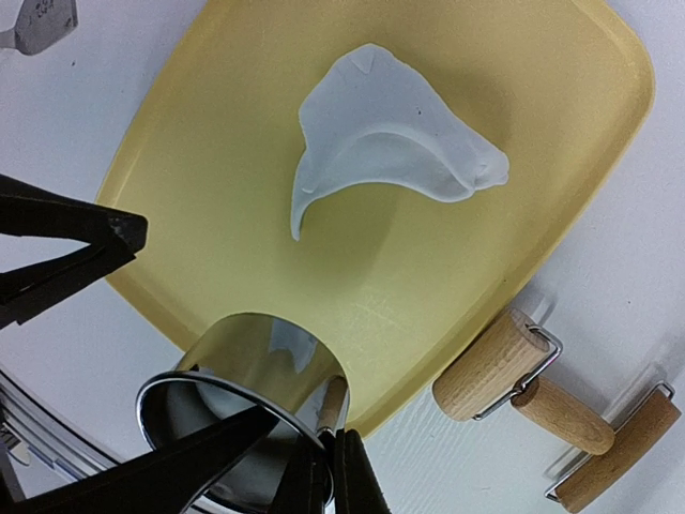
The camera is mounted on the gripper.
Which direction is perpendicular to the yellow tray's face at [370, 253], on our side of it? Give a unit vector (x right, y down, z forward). x=-0.13, y=0.23, z=-0.96
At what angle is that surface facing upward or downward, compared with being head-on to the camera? down by 13°
